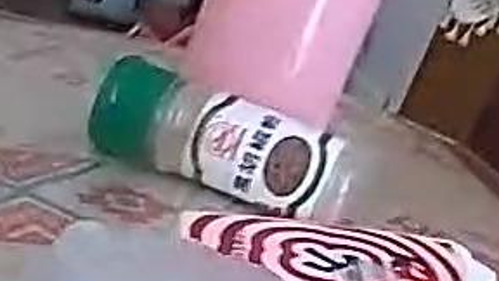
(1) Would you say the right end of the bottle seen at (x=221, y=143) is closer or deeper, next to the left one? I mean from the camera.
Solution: Closer
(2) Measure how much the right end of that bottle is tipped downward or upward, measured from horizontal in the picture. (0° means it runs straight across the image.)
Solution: Downward by 20°
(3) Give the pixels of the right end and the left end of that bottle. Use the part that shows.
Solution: (x=345, y=191) and (x=94, y=100)
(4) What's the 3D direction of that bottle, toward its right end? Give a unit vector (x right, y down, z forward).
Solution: (0.92, 0.36, -0.14)
